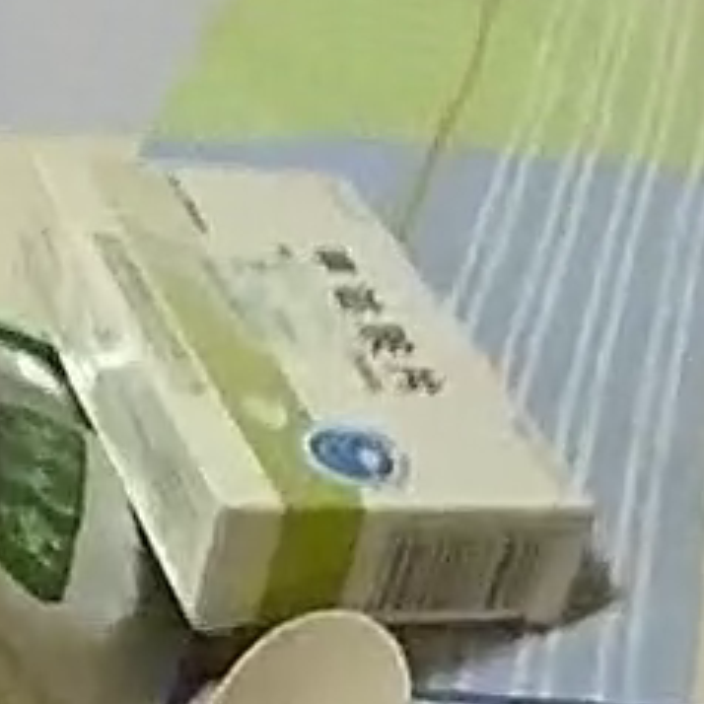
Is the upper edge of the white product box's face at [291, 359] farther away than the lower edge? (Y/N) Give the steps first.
Normal (right, down, forward): x=0.26, y=-0.84, z=-0.48
Result: Y
